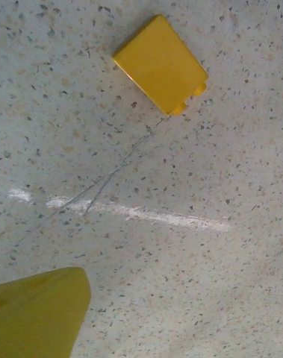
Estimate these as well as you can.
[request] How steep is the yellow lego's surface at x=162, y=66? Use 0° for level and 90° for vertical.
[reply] 0°
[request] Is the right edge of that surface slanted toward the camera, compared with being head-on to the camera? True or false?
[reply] False
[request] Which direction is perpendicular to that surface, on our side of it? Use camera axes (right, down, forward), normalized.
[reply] [0.13, 0.42, -0.90]
